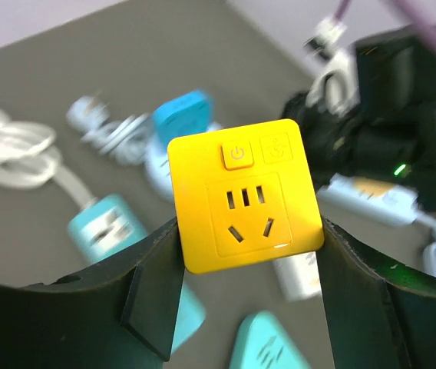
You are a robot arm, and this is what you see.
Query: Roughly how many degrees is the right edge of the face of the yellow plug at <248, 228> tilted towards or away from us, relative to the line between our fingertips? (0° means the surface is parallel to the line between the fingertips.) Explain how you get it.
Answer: Normal (right, down, forward): (-0.04, -0.20, -0.98)
Line between the fingertips: (0.99, 0.00, -0.13)
Result: Away from us by 5 degrees
